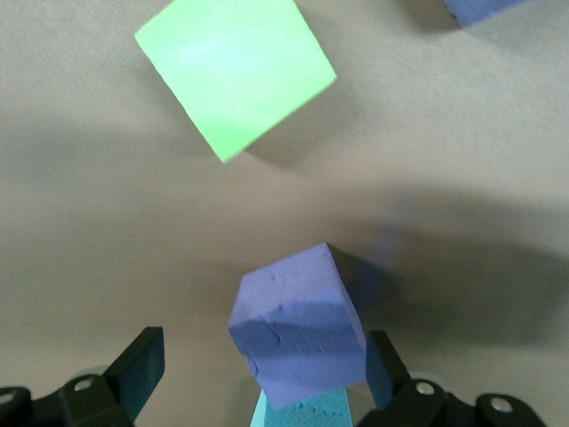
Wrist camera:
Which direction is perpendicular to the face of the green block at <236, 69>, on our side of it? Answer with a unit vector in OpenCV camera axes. (-0.02, 0.28, -0.96)
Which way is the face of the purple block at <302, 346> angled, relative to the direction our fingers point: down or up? down
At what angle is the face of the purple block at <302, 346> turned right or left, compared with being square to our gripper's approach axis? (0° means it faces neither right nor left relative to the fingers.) left by 1°
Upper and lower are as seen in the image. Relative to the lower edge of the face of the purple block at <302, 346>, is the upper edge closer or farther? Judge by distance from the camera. closer
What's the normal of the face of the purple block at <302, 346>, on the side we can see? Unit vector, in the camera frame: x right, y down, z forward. (-0.02, 0.28, -0.96)
